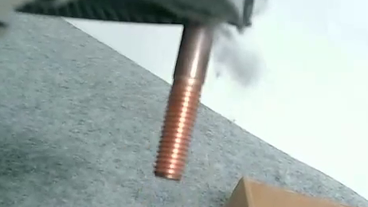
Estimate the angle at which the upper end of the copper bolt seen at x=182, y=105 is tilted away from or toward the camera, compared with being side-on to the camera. 14 degrees away
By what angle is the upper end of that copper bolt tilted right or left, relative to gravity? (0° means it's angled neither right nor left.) 10 degrees left
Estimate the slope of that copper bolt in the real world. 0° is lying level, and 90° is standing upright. 51 degrees
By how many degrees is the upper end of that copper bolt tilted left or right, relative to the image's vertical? 12 degrees right
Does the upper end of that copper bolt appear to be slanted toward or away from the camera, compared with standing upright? Away
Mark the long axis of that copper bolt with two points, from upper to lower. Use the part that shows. x=200, y=23 and x=167, y=178
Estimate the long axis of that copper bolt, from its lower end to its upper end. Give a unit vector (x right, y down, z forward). [0.20, -0.95, 0.24]
